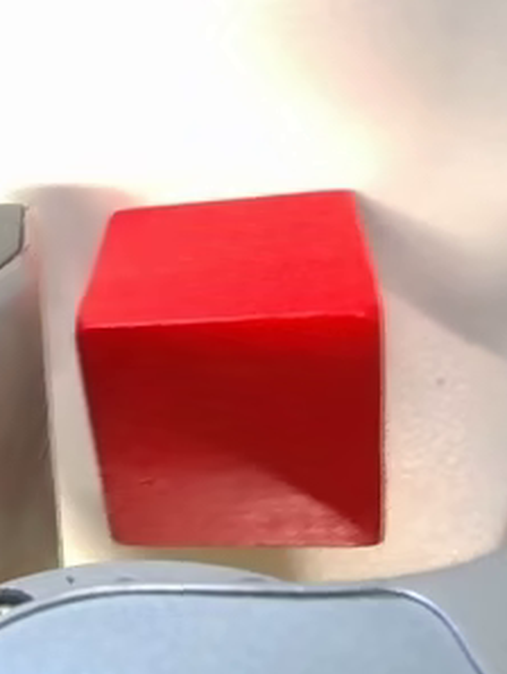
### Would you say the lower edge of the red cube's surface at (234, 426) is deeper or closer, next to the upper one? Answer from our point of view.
deeper

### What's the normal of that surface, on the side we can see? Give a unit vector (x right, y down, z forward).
[0.04, 0.48, -0.88]

